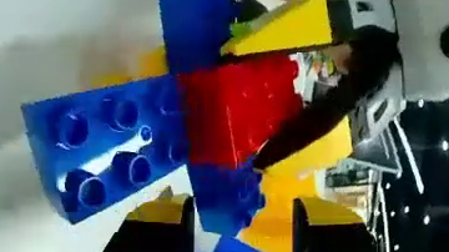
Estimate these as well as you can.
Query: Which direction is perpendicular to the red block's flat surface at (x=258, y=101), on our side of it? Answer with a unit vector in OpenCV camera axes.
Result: [0.76, 0.00, -0.65]
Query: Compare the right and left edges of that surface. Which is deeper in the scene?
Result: Right
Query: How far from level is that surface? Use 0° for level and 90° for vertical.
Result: 15°
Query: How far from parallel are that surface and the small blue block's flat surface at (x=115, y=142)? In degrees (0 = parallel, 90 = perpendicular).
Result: 6°
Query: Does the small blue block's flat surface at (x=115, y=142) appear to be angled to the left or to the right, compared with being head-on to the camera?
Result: Right
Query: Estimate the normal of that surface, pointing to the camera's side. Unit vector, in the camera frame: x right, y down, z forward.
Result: [0.82, 0.05, -0.57]
